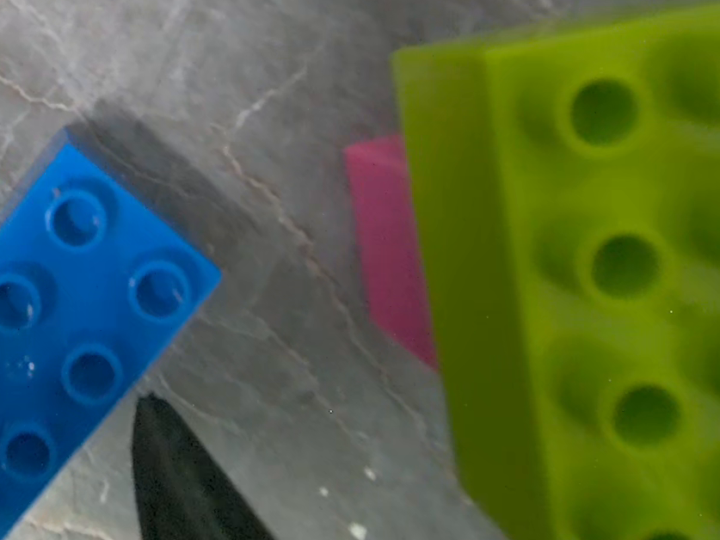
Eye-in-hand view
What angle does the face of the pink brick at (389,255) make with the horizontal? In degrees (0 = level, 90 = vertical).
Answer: 89°
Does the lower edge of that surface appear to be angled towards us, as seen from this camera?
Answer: no
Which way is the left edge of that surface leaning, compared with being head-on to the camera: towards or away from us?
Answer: away from us
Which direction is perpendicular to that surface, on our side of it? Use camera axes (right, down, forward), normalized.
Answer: [-0.89, 0.23, -0.39]
